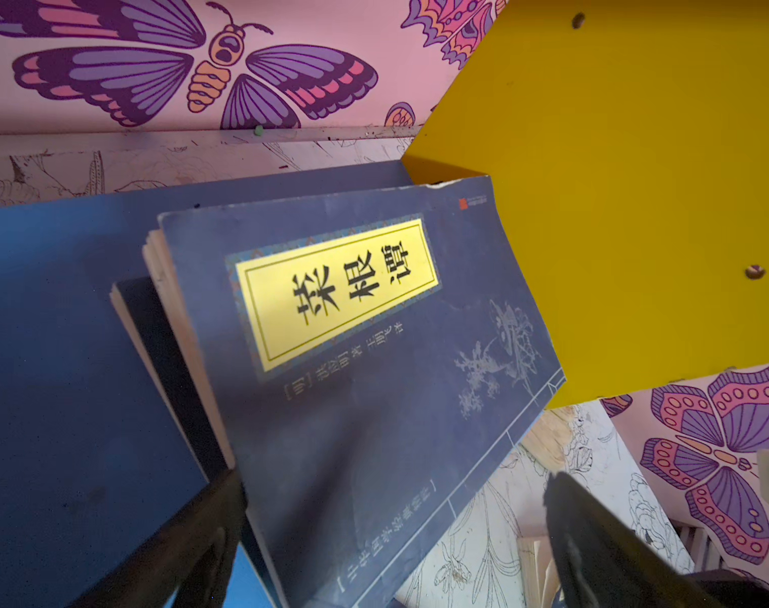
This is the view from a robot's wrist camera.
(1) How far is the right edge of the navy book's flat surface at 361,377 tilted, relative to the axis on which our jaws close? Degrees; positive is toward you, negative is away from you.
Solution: -39
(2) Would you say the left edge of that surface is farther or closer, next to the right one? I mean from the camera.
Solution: closer
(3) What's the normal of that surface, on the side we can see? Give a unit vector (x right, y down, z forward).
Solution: x=0.62, y=-0.22, z=-0.75
